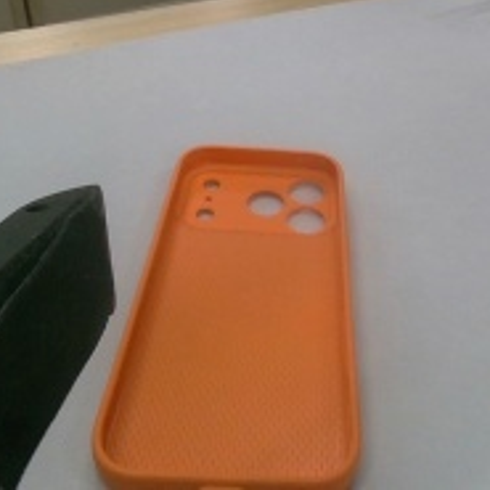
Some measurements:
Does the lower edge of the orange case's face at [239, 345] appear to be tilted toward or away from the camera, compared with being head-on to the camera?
Toward
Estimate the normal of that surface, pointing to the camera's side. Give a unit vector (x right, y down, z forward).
x=0.03, y=-0.72, z=-0.69
